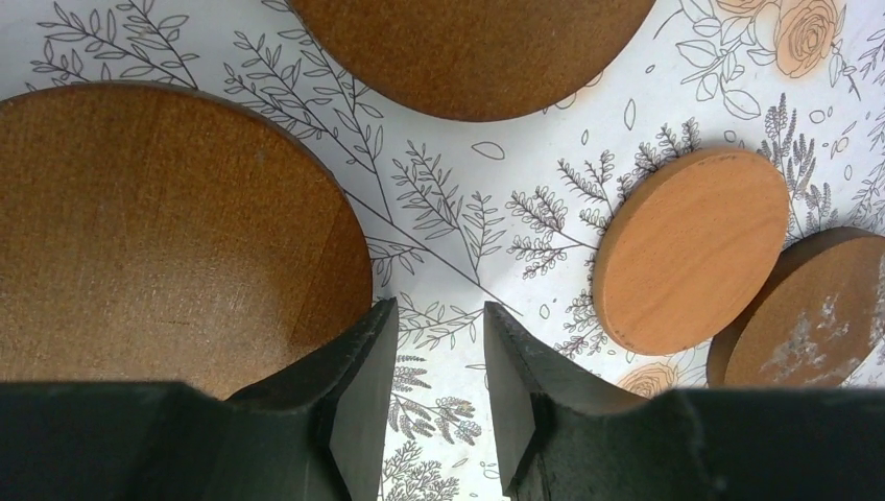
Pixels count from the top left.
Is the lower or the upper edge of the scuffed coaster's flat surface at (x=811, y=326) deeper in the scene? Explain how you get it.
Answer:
Normal (right, down, forward): [0.29, 0.40, -0.87]
Result: The lower edge.
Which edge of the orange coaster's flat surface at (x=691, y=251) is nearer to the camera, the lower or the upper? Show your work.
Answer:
Normal (right, down, forward): [0.28, 0.40, -0.87]
Result: The upper edge.
